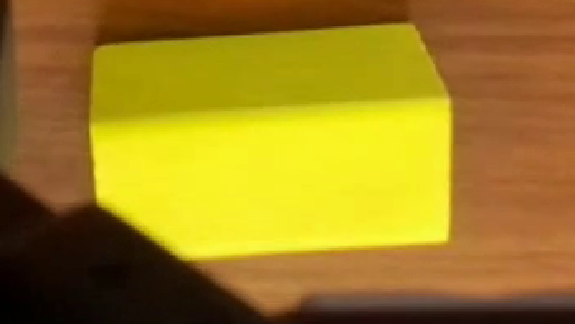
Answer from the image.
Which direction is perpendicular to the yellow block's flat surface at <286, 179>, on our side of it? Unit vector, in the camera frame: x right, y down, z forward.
[0.10, 0.53, -0.84]
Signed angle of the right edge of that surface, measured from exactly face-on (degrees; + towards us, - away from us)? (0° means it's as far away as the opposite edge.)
-7
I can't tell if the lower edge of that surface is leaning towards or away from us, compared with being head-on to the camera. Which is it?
Away
